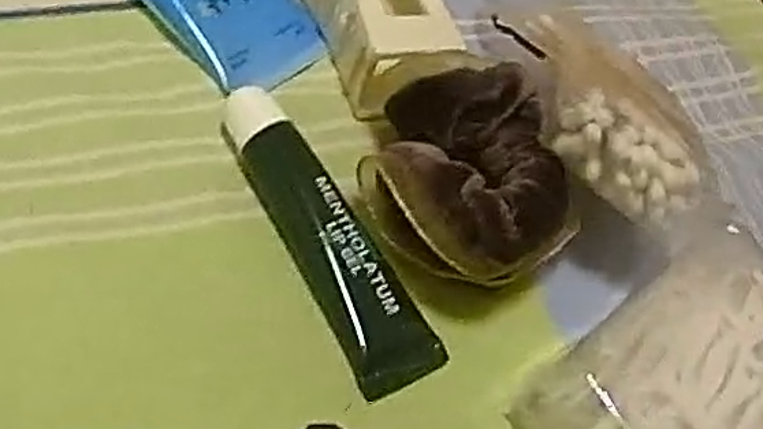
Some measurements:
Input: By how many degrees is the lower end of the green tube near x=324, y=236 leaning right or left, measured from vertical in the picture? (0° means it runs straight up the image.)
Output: 30° right
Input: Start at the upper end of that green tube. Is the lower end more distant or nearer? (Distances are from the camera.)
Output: Nearer
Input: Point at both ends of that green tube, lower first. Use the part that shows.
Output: x=409, y=386 and x=234, y=89
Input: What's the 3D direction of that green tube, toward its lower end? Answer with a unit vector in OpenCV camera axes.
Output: [0.52, 0.82, -0.24]
